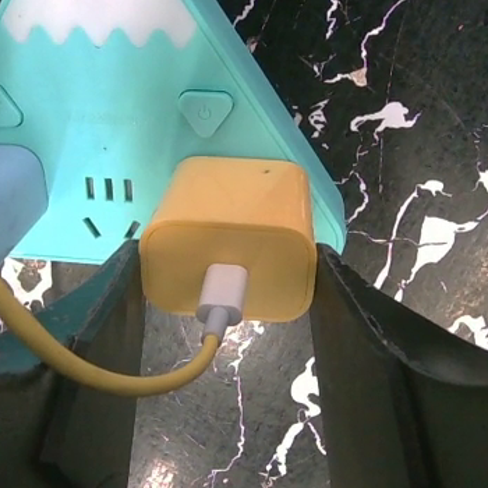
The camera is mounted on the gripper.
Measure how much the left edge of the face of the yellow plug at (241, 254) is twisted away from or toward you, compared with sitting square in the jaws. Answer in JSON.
{"direction": "away", "degrees": 5}

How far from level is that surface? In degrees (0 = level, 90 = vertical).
10 degrees

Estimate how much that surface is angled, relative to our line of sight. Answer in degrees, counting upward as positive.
-28

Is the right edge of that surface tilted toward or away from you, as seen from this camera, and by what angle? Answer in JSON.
{"direction": "toward", "degrees": 5}

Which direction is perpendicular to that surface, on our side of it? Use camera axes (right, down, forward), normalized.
[-0.08, 0.45, -0.89]

